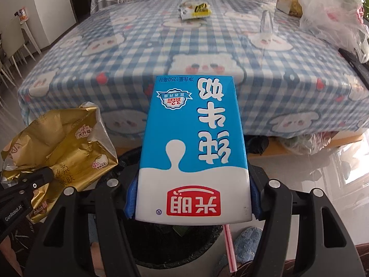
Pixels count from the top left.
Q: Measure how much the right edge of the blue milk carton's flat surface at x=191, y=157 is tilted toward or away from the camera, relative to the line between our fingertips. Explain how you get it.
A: Normal (right, down, forward): [-0.07, -0.44, -0.90]
Line between the fingertips: [1.00, 0.01, -0.06]
Result: Toward the camera by 1 deg.
